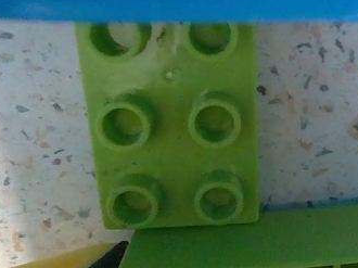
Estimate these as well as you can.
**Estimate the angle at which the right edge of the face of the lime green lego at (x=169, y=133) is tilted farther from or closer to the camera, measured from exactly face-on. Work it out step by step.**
Normal (right, down, forward): (-0.14, 0.35, -0.93)
Result: 10° closer.

